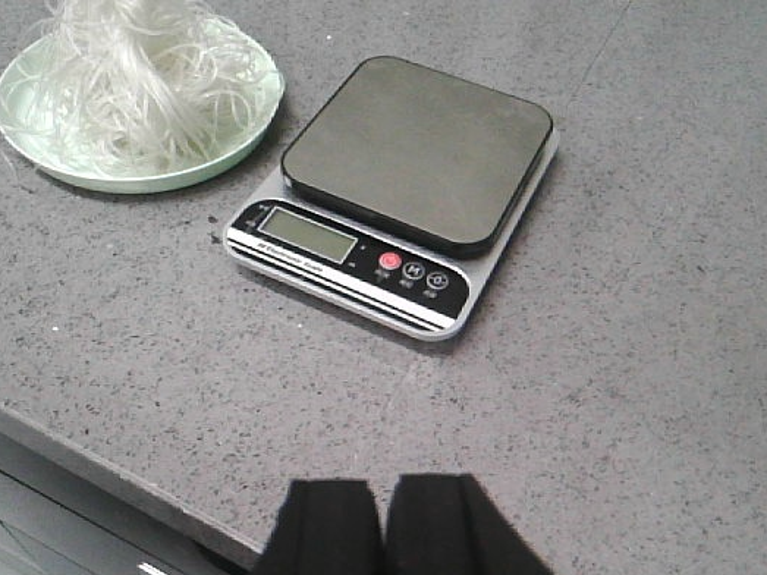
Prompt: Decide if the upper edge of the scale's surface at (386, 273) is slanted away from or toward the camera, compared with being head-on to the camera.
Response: away

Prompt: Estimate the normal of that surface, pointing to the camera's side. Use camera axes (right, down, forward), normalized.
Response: (0.02, -0.56, -0.83)

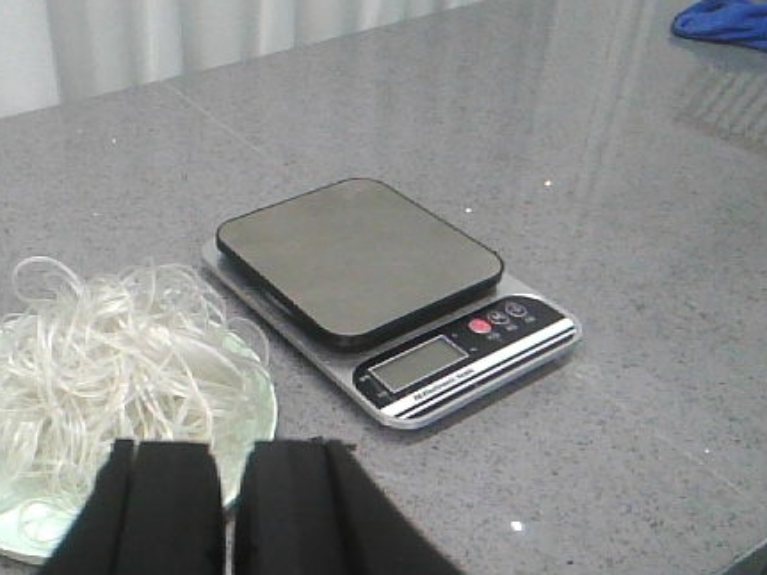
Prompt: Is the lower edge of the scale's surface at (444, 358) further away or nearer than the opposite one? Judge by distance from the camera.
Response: nearer

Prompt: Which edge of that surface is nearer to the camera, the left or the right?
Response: left

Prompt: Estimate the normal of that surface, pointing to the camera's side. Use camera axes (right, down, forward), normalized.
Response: (0.17, -0.75, -0.63)

